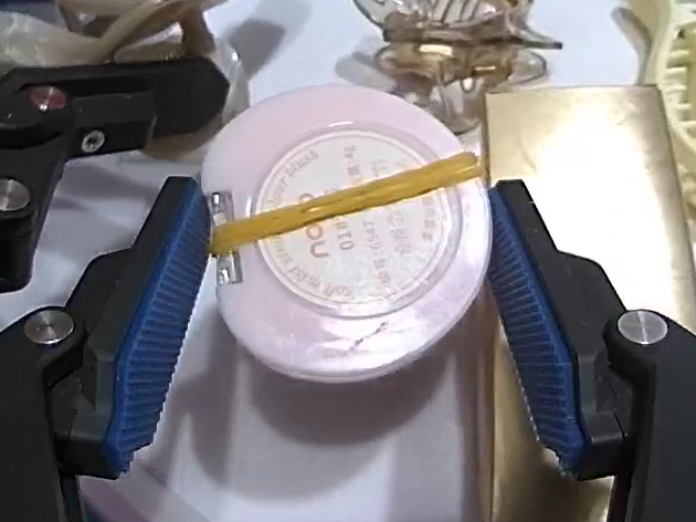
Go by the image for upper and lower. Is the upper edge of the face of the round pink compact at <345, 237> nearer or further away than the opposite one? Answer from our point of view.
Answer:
further away
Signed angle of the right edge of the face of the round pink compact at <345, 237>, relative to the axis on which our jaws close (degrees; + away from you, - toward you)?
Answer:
-4
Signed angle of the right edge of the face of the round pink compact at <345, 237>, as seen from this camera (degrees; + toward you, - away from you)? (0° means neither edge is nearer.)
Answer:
4
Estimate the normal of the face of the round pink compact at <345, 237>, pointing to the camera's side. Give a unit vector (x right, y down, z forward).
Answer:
(-0.06, -0.27, -0.96)
